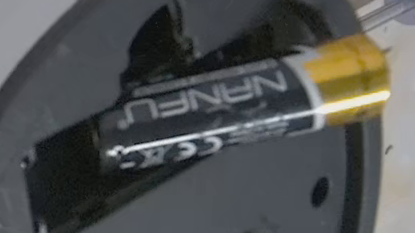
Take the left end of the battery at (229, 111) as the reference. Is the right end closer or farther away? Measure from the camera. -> farther away
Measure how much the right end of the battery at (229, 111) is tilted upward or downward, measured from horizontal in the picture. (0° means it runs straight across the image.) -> upward by 14 degrees
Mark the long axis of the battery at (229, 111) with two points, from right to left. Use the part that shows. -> (389, 70) and (95, 145)
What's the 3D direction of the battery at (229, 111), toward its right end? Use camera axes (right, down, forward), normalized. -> [0.75, -0.19, 0.63]
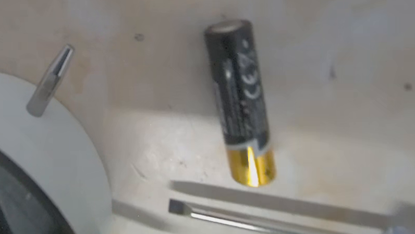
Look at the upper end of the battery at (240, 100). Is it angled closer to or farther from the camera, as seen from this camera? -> closer to the camera
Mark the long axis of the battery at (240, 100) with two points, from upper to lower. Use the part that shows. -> (226, 20) and (256, 186)
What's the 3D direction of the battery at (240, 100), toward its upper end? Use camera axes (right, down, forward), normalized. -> [-0.16, -0.90, -0.41]
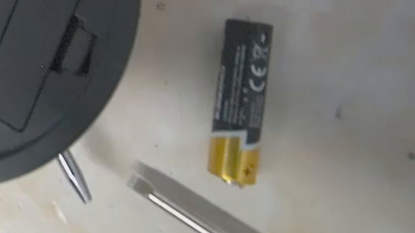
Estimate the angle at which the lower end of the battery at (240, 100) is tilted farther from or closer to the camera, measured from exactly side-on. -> farther from the camera by 5 degrees
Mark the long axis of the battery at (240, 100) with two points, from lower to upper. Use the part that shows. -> (229, 183) and (250, 20)
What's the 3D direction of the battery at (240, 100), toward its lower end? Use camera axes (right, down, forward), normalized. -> [-0.19, 0.98, 0.12]
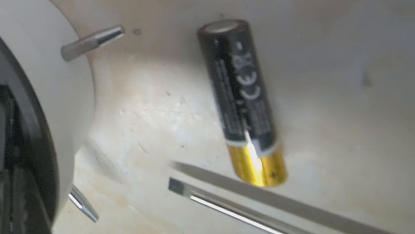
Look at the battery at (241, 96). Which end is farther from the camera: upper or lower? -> the lower end
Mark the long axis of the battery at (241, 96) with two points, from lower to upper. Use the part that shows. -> (263, 186) and (222, 20)
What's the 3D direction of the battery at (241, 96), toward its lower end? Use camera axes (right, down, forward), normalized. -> [0.14, 0.86, 0.48]
